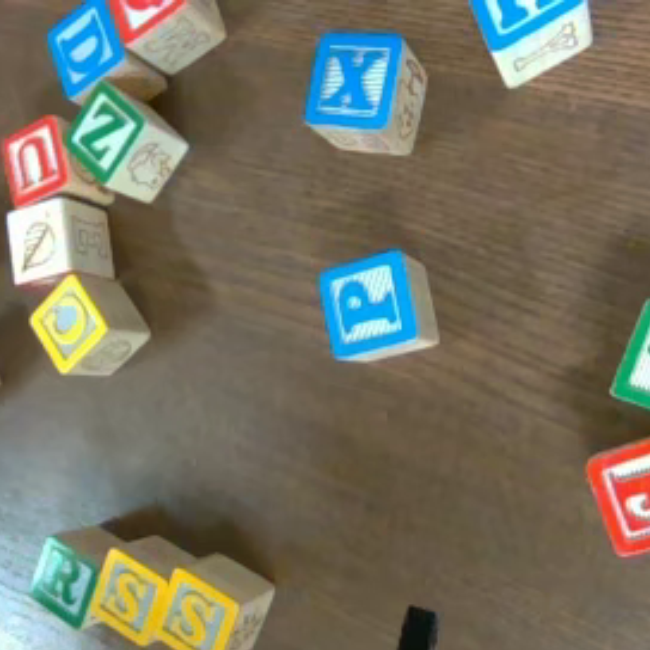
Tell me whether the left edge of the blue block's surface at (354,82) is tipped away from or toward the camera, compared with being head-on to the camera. away
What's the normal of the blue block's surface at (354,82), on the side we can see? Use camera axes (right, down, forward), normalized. x=-0.39, y=-0.07, z=-0.92
